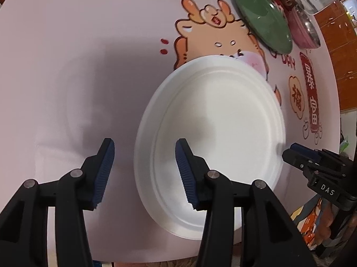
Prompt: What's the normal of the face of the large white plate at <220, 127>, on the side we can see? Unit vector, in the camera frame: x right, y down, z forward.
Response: (0.37, 0.08, -0.93)

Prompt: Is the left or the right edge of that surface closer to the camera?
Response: the left edge

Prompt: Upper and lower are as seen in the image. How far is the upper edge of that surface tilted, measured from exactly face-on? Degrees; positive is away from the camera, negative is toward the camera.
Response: -3

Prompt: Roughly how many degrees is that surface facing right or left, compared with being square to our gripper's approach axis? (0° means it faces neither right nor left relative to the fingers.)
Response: right by 9 degrees

